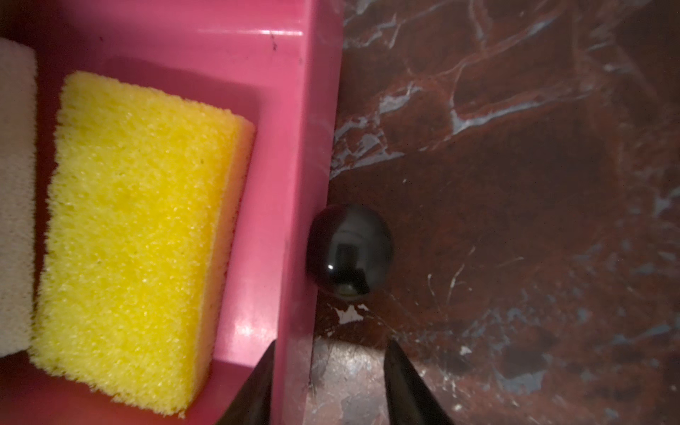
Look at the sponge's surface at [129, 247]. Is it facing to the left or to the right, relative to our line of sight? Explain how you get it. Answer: Normal (right, down, forward): x=-0.08, y=0.03, z=-1.00
Result: left
